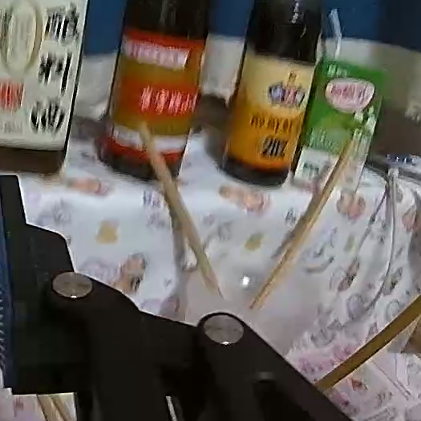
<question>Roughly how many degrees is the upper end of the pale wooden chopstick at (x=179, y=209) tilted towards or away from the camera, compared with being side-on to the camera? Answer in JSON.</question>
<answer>{"direction": "towards", "degrees": 14}</answer>
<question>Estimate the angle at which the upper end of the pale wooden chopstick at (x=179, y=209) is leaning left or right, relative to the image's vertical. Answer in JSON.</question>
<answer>{"direction": "left", "degrees": 25}</answer>
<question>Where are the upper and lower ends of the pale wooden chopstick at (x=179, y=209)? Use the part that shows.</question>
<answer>(x=137, y=123) and (x=217, y=296)</answer>
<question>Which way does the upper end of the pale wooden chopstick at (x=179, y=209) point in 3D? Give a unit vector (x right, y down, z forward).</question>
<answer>x=-0.42, y=-0.87, z=-0.27</answer>
